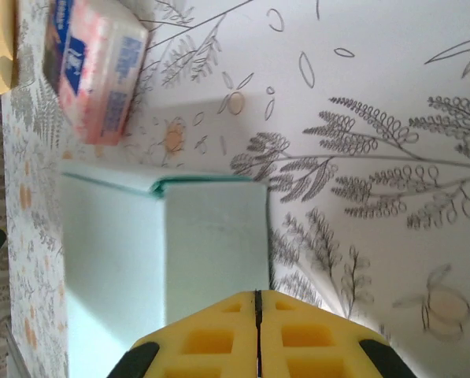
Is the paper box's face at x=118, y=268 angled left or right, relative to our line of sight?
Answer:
Left
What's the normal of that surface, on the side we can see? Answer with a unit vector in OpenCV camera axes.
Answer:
(-0.73, 0.06, -0.68)
